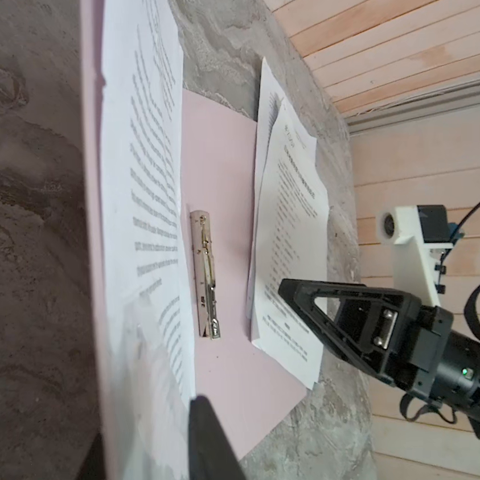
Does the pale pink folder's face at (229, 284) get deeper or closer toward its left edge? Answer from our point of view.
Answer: closer
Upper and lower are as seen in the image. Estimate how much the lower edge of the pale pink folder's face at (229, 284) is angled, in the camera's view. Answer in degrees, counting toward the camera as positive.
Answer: 3
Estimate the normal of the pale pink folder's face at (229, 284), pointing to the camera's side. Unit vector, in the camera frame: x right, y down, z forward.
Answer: x=0.89, y=-0.08, z=-0.45
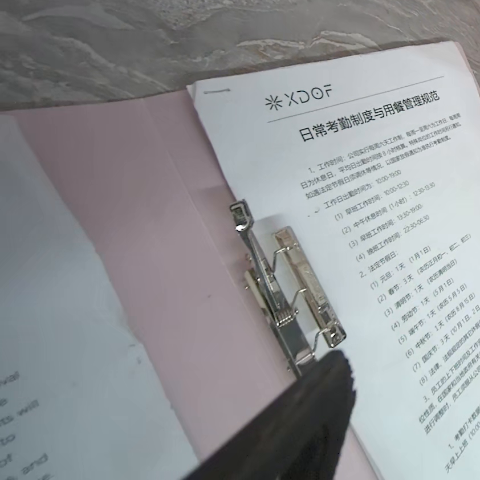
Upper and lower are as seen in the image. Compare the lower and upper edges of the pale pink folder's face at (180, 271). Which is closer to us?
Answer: lower
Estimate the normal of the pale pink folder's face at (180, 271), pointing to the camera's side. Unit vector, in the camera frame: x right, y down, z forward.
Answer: x=0.18, y=-0.21, z=-0.96
